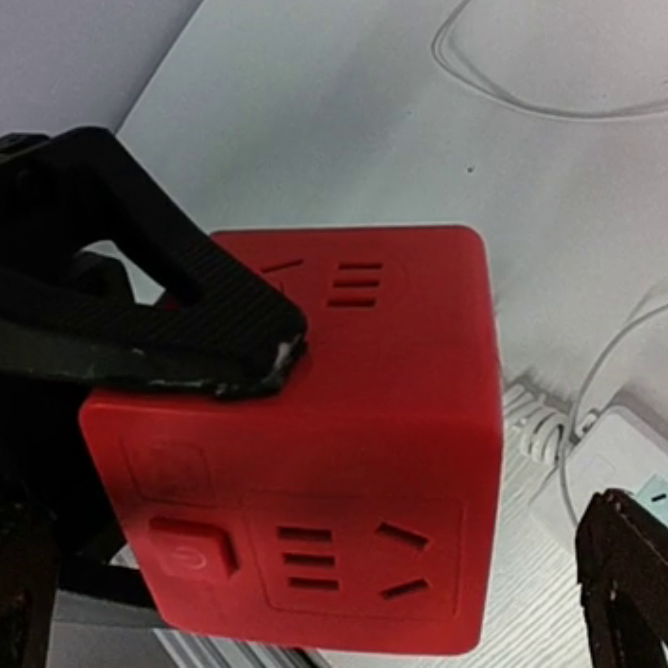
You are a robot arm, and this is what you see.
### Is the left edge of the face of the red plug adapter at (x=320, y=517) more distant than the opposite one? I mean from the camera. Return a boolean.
true

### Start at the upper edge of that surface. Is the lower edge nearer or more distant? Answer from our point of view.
more distant

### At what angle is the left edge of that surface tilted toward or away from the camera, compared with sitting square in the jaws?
9 degrees away

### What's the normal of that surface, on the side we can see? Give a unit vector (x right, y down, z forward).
[-0.13, 0.51, -0.85]

